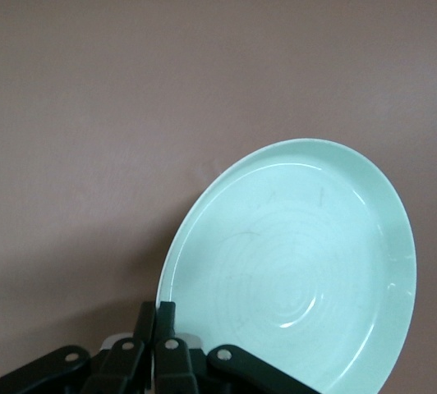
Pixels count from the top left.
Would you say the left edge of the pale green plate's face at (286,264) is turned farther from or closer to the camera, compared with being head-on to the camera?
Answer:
closer to the camera
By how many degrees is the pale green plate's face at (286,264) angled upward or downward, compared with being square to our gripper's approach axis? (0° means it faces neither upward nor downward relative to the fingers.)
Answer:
2 degrees downward
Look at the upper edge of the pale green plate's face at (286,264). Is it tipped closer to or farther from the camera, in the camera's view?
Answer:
closer to the camera
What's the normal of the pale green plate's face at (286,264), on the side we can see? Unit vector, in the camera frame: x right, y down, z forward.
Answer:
[0.38, 0.10, -0.92]
